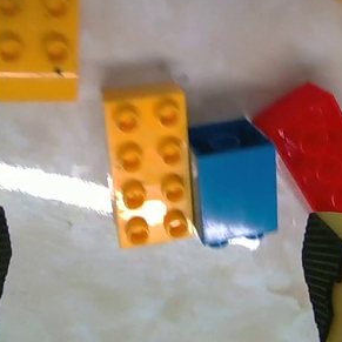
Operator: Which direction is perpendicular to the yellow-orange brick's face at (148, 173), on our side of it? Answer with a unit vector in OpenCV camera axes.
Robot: [0.19, 0.40, -0.90]
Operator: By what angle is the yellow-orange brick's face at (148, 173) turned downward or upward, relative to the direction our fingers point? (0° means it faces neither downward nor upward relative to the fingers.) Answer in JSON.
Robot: {"direction": "up", "degrees": 15}
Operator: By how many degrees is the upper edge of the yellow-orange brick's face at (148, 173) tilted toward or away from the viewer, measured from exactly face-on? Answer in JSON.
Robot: {"direction": "toward", "degrees": 24}
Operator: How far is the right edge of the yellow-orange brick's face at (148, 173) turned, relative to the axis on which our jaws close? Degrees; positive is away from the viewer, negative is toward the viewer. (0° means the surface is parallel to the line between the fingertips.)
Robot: 9
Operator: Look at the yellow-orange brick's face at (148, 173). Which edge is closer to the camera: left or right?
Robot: The left edge.
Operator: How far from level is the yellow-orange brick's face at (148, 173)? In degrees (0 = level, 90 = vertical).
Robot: 2 deg.
